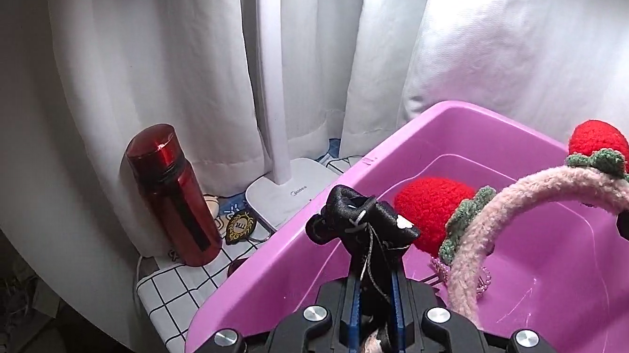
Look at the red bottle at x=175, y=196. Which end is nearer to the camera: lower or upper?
Upper

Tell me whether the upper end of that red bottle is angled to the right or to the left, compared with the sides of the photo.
Left

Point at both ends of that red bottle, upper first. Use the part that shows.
x=147, y=128 and x=210, y=261

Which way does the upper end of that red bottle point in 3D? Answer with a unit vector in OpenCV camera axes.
(-0.12, -0.81, -0.58)

